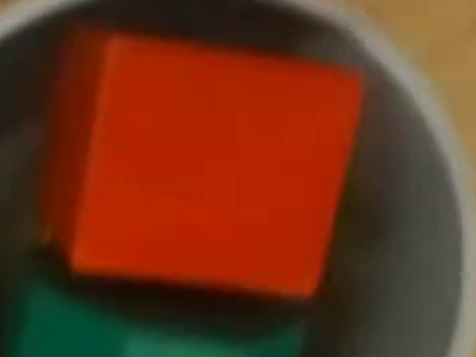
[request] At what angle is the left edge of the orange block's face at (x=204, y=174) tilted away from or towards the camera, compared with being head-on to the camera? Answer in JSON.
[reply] {"direction": "towards", "degrees": 11}
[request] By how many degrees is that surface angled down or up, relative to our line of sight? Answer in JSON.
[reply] {"direction": "down", "degrees": 5}
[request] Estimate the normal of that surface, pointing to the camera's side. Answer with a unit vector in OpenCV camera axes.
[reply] [0.21, 0.10, -0.97]
